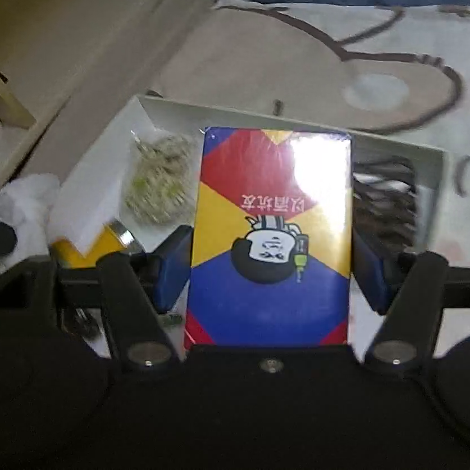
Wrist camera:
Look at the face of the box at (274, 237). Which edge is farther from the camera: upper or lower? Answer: The upper edge.
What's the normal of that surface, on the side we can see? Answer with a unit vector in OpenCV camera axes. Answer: x=-0.16, y=-0.19, z=-0.97
